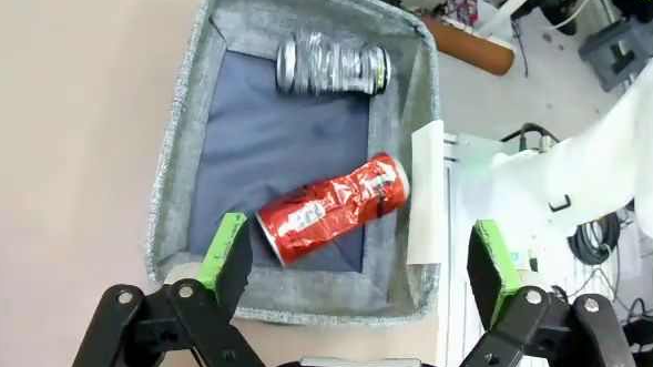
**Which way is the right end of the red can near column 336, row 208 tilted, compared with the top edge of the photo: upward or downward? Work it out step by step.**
Ends: right column 406, row 175; left column 266, row 239
Result: Upward.

